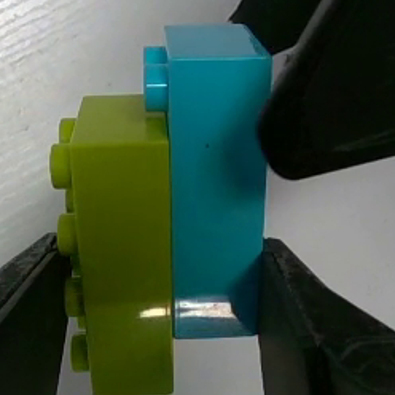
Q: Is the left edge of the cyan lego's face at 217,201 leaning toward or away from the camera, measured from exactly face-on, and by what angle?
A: toward by 7 deg
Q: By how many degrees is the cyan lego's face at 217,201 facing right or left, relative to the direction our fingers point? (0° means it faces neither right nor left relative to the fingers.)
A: right by 5 deg
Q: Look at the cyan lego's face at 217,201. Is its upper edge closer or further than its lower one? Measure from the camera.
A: closer
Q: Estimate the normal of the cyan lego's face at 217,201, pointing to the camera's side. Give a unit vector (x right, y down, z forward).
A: x=0.08, y=0.41, z=-0.91
